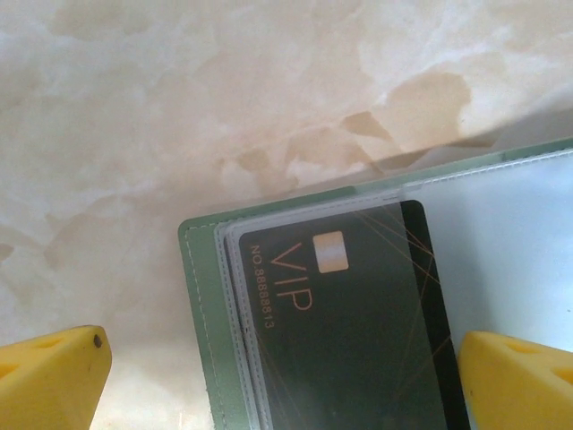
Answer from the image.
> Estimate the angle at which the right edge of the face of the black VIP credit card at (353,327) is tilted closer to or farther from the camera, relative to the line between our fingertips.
5 degrees closer to the camera.
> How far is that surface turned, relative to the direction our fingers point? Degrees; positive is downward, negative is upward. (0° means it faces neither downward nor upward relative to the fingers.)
-28
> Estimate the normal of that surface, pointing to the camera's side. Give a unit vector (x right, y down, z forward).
x=-0.07, y=-0.04, z=-1.00
